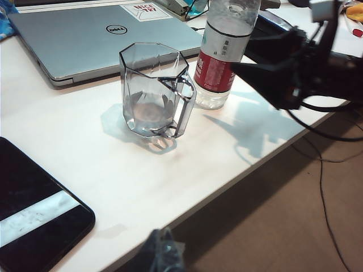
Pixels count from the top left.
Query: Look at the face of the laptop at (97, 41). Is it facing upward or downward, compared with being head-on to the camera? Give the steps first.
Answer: Normal (right, down, forward): x=0.17, y=-0.69, z=-0.71
Result: upward
